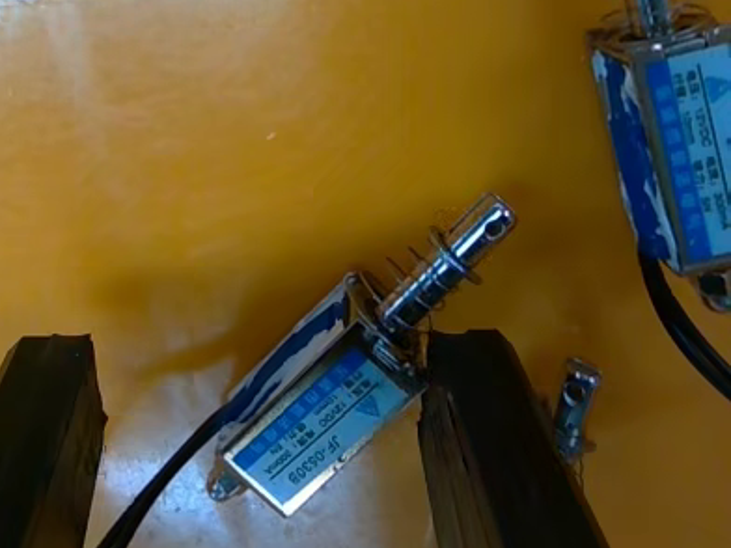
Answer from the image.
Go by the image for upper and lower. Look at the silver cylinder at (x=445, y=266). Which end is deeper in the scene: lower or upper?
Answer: lower
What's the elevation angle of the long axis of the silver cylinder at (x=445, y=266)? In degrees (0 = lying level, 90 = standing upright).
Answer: 5 degrees
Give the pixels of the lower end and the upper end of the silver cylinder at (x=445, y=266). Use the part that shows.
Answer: (x=383, y=329) and (x=506, y=204)
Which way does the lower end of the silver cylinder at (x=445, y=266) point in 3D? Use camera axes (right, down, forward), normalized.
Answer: [-0.69, 0.68, 0.23]
